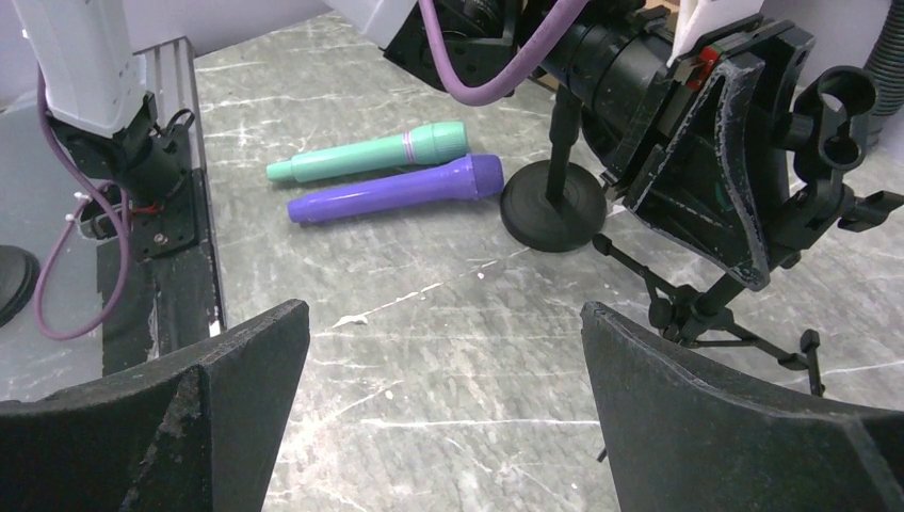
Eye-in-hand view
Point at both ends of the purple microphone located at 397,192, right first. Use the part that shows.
502,173 and 288,212

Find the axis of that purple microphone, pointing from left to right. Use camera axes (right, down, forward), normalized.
x=0.98, y=-0.15, z=-0.14

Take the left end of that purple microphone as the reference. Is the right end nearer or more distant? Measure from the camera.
nearer

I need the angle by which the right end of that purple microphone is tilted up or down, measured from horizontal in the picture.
10 degrees up

